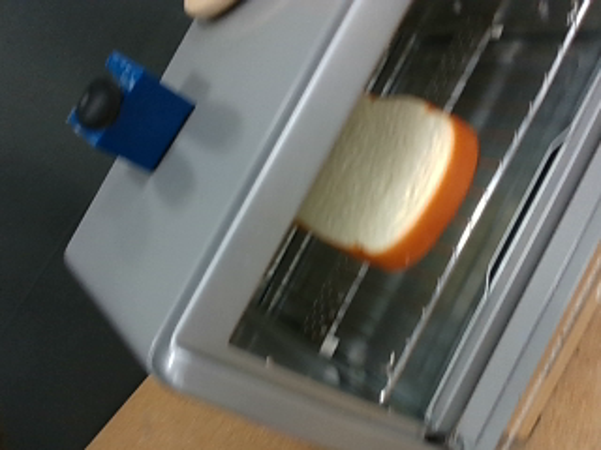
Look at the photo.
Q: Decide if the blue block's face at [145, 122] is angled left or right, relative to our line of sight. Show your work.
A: Normal (right, down, forward): x=0.61, y=0.47, z=-0.64
Result: Right.
